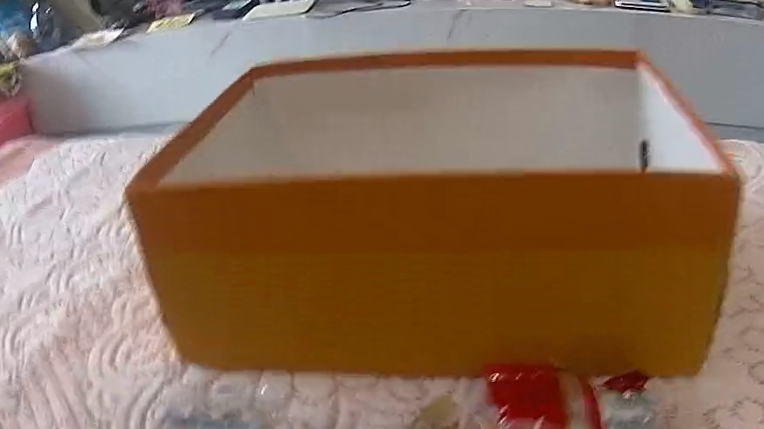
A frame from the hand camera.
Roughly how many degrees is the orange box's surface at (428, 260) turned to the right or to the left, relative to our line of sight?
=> 6 deg left
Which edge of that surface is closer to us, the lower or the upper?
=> upper
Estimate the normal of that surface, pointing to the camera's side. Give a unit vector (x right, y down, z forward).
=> (-0.14, 0.49, -0.86)
